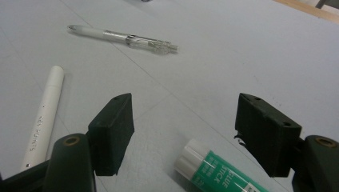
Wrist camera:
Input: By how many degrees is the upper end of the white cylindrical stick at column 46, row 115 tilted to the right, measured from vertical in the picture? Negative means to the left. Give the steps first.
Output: Ends: upper column 58, row 66; lower column 32, row 170
Result: 14
